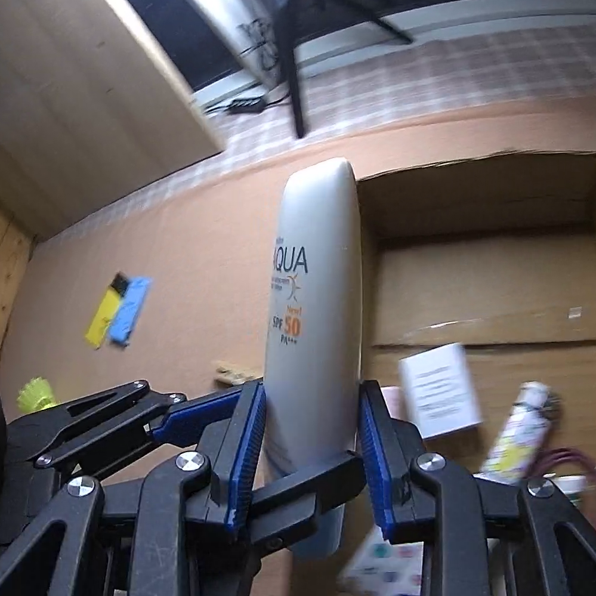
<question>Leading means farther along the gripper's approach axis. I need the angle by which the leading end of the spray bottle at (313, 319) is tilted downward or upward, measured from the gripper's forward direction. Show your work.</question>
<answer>Ends: upper (316, 157); lower (310, 481)
Axis, lower to upper (right, down, forward): [0.03, -0.99, 0.11]
Fingers: [0.02, -0.26, 0.97]
Result: 69 degrees upward</answer>
